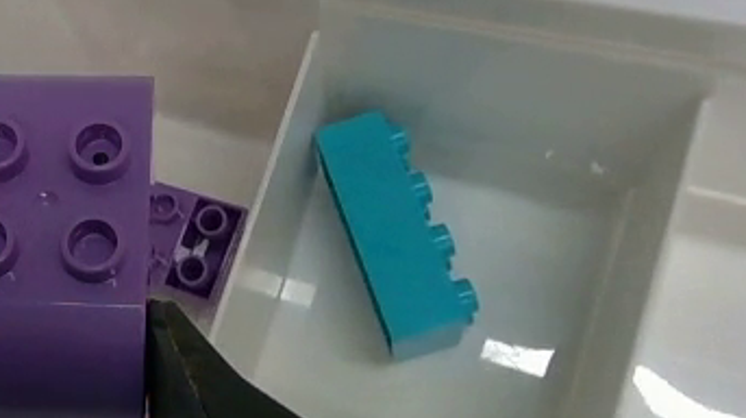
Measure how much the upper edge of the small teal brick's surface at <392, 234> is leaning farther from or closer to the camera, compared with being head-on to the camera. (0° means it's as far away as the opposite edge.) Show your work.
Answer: Normal (right, down, forward): [-0.02, -0.32, -0.95]
Result: farther from the camera by 17°
